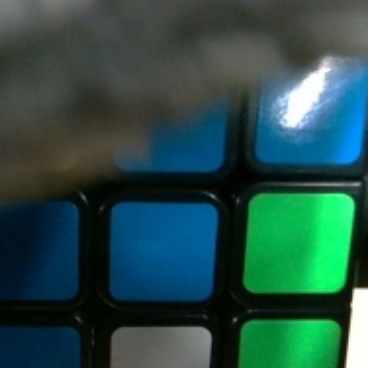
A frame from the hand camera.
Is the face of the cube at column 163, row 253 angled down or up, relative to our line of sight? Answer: down
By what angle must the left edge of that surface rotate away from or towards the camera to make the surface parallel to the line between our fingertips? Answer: turn it 1° towards the camera
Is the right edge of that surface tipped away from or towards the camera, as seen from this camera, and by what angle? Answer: 7° away from the camera
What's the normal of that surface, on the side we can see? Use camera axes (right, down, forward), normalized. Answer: x=0.16, y=0.27, z=-0.95
